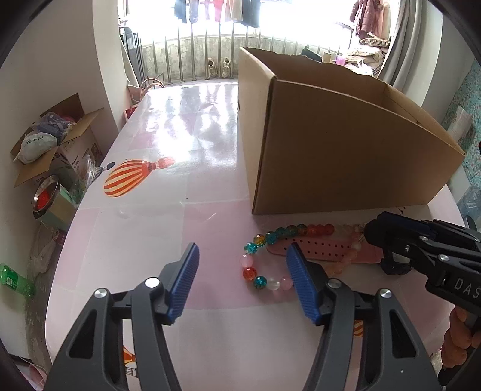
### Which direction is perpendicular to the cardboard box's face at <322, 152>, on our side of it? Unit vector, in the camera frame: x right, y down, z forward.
(0.05, 0.80, -0.60)

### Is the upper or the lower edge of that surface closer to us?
upper

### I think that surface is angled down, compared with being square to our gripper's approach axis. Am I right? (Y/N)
Y

